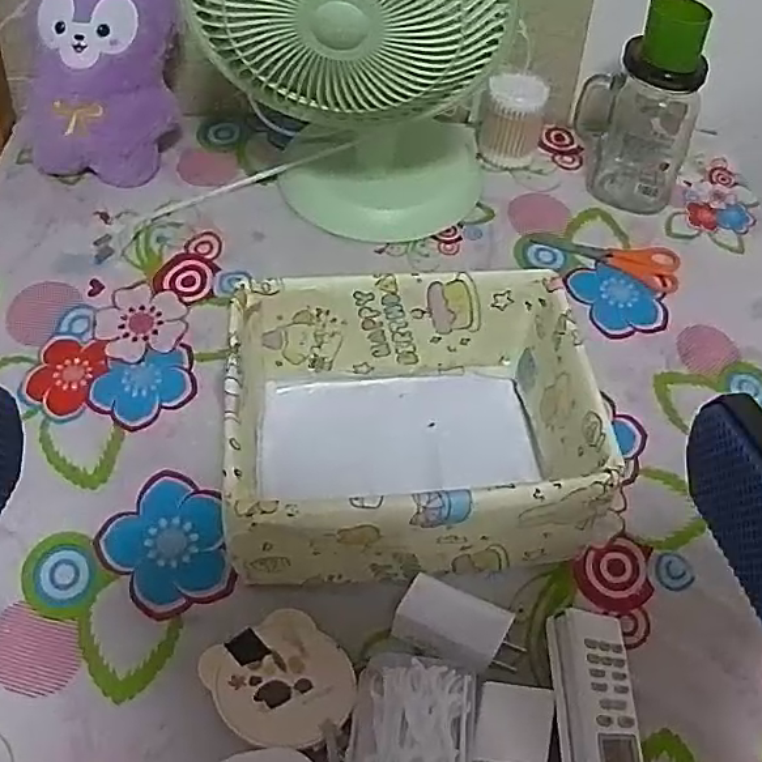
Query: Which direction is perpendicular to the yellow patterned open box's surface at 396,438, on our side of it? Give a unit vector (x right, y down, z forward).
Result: [0.07, -0.59, -0.81]
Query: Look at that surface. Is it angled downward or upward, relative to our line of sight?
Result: Upward
